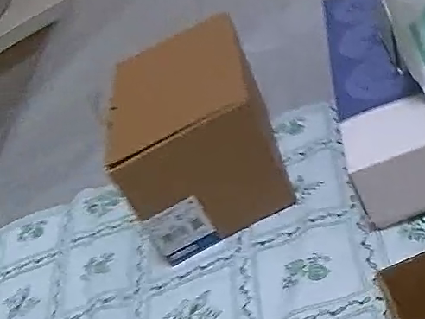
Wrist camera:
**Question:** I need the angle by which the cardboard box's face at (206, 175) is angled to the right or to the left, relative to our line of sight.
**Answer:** 6° to the right.

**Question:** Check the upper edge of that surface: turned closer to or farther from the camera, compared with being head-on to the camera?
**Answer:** Closer to the camera.

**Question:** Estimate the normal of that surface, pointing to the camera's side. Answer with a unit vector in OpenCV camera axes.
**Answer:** (0.09, 0.51, -0.85)

